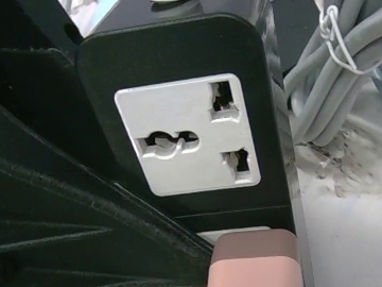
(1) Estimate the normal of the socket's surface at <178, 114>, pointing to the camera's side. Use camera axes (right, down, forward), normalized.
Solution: [-0.20, 0.45, -0.87]
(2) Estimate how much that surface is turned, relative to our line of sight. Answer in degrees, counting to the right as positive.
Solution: -14
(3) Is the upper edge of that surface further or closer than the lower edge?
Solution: Closer
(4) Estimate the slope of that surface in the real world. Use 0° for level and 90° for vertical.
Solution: 58 deg
